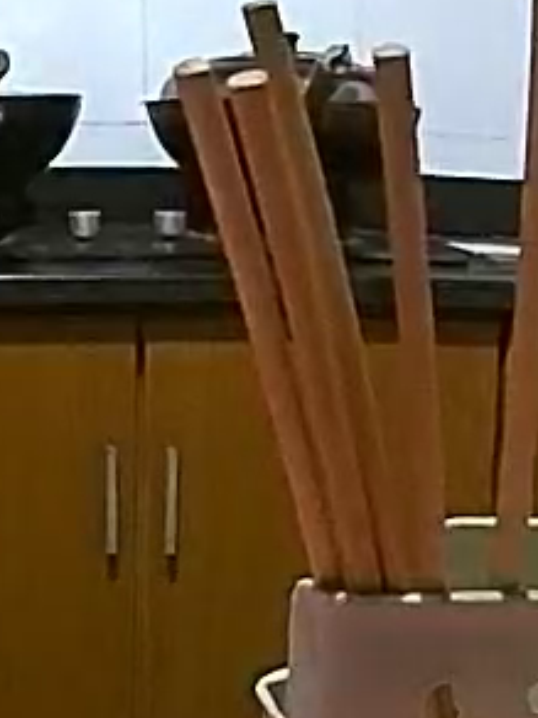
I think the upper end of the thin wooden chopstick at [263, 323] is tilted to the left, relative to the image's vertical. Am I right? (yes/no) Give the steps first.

Ends: upper [193, 62]; lower [327, 586]
Result: Yes

